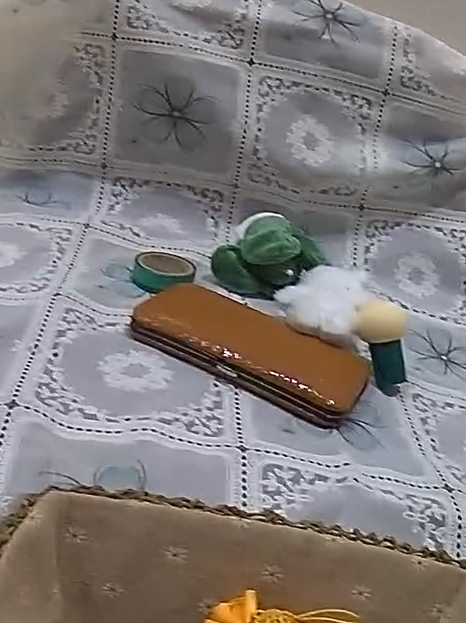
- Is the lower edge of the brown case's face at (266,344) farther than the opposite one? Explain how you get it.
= Normal (right, down, forward): x=0.21, y=-0.86, z=-0.47
Result: no
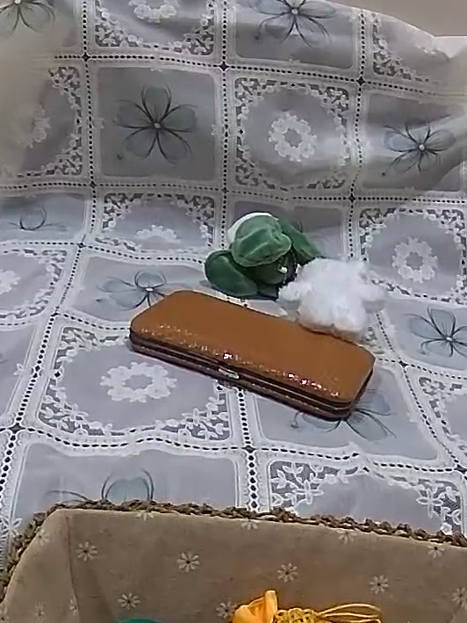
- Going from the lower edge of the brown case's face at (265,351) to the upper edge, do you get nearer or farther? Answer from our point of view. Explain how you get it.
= Normal (right, down, forward): x=0.09, y=-0.87, z=-0.48
Result: farther
